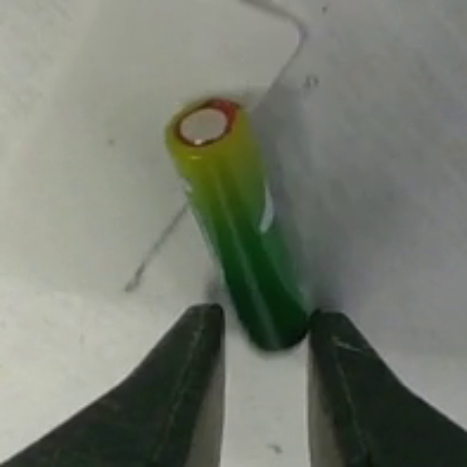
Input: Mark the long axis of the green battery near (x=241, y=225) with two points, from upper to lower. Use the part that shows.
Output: (x=196, y=101) and (x=286, y=348)
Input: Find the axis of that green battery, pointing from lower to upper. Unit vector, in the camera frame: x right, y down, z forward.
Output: [-0.25, -0.66, -0.71]
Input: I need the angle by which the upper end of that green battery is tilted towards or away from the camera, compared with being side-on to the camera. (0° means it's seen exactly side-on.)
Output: 46 degrees towards
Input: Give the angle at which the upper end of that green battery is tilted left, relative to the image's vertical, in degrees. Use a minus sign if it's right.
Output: 20
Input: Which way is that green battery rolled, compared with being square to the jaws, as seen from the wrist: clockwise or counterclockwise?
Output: counterclockwise
